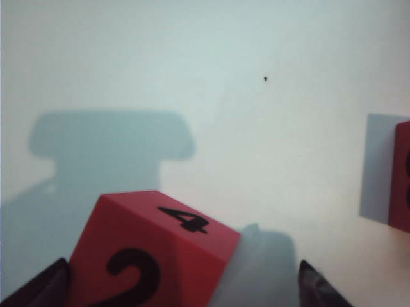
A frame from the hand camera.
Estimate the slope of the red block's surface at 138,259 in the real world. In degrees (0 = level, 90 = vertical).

3°

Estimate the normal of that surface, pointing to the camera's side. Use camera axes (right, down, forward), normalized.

(-0.05, -0.06, -1.00)

